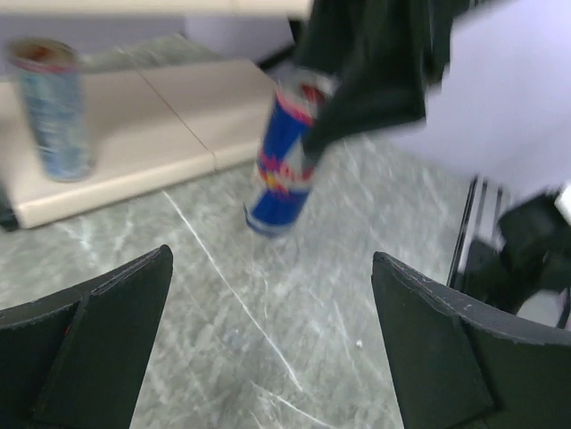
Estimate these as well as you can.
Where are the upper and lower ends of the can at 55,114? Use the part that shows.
37,39 and 71,181
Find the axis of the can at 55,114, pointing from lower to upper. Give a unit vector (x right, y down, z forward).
(0.23, -0.72, -0.66)
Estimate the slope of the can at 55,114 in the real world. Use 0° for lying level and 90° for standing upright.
87°
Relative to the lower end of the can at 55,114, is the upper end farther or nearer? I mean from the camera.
nearer
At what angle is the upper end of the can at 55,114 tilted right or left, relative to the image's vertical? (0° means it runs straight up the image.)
left by 13°
